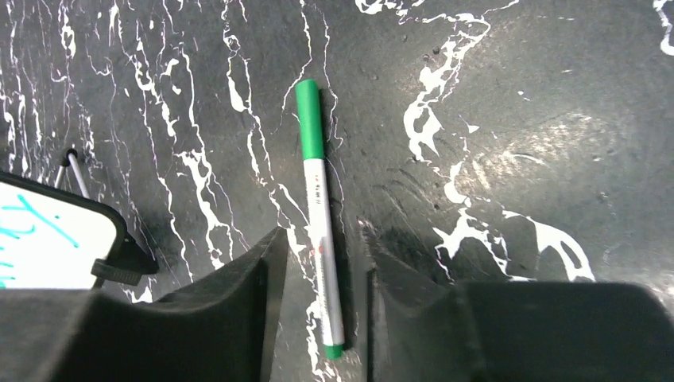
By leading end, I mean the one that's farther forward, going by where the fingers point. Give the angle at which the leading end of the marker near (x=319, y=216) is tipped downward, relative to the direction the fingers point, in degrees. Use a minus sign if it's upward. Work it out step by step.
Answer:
Ends: upper (x=305, y=80); lower (x=335, y=358)
Axis, lower to upper (right, down, forward): [-0.11, -0.99, 0.06]
Fingers: [-0.01, -0.76, 0.65]
Result: -37
